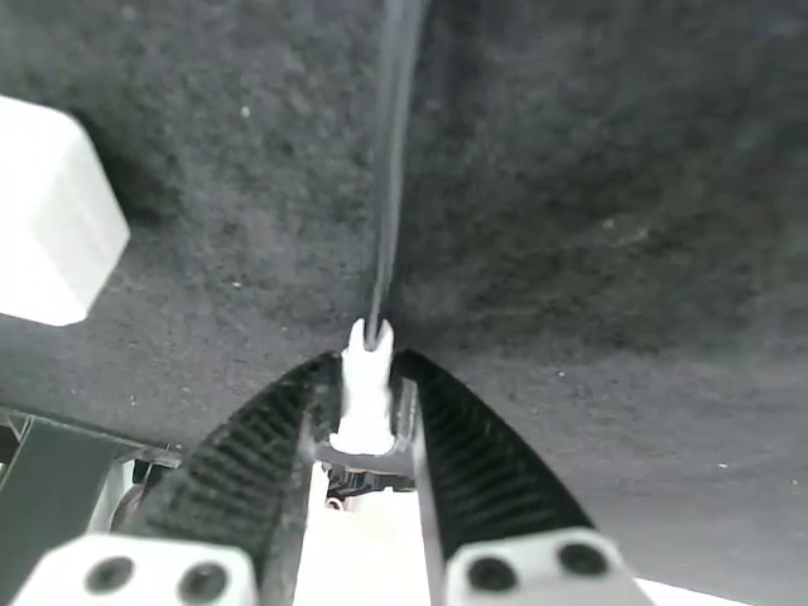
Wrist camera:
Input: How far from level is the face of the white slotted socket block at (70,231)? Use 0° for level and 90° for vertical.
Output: 90°
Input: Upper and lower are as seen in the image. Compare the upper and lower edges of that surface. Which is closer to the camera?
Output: upper
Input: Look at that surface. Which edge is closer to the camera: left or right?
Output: left
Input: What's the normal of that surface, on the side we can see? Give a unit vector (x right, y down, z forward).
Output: (0.98, 0.21, 0.02)
